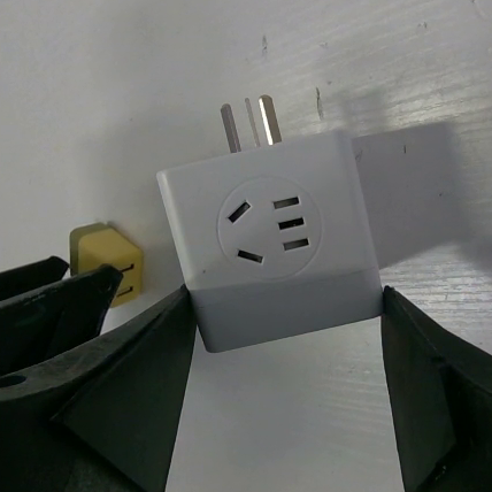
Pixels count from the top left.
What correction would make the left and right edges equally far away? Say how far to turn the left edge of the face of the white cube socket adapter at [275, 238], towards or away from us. Turn it towards us by 3°
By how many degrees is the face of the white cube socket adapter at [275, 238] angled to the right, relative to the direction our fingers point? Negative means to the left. 2
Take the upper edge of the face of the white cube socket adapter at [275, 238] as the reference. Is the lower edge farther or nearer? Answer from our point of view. Farther
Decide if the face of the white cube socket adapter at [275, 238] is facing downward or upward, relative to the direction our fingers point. Upward
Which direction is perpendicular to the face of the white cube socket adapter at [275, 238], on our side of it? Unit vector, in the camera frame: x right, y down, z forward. [-0.11, 0.19, -0.98]
